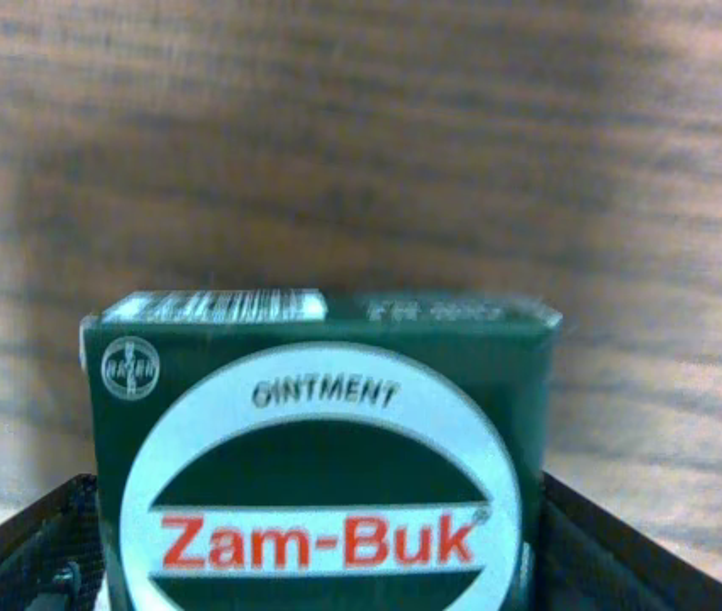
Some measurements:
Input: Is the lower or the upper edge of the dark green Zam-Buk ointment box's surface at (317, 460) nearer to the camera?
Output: upper
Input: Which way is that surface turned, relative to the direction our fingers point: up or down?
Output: up
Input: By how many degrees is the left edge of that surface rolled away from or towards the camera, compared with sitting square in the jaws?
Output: 2 degrees towards
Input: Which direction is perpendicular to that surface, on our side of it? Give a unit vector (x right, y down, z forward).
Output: (0.14, 0.15, -0.98)
